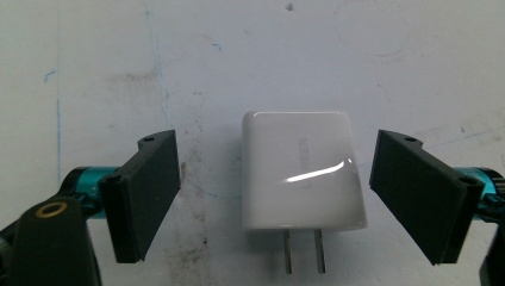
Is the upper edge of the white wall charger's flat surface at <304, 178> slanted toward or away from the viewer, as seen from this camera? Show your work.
Normal (right, down, forward): (0.04, -0.40, -0.92)
Result: away
